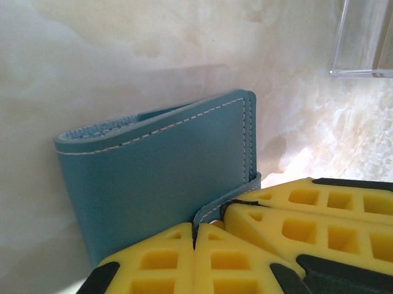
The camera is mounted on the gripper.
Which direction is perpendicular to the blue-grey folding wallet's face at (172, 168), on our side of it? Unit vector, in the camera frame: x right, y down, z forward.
(0.62, 0.21, -0.75)
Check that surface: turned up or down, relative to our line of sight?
down
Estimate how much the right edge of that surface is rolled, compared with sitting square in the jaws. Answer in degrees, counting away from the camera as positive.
38
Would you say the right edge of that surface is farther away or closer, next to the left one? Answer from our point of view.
farther away
